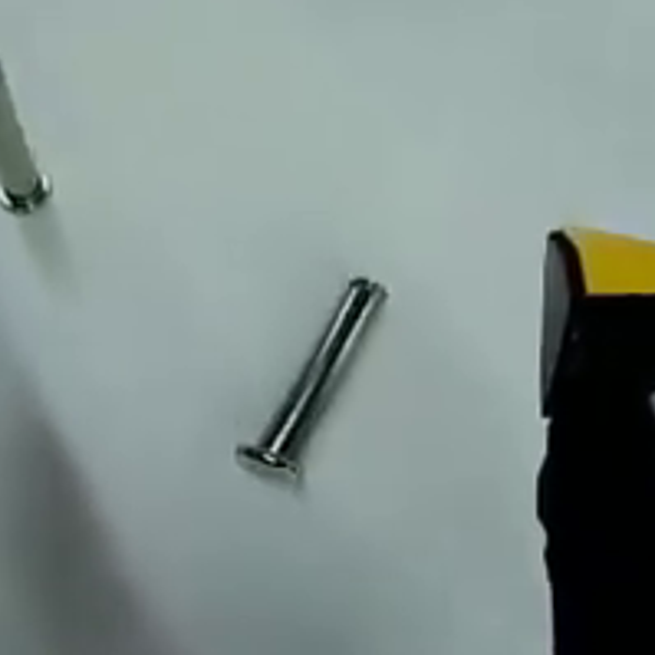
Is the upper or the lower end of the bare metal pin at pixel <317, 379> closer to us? the lower end
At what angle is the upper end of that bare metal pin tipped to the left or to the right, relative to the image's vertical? to the right by 28 deg
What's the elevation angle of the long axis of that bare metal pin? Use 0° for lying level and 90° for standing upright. 3 deg
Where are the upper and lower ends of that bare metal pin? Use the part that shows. <368, 280> and <262, 475>
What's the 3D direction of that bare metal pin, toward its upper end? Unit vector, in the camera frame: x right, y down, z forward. x=0.41, y=-0.85, z=0.34
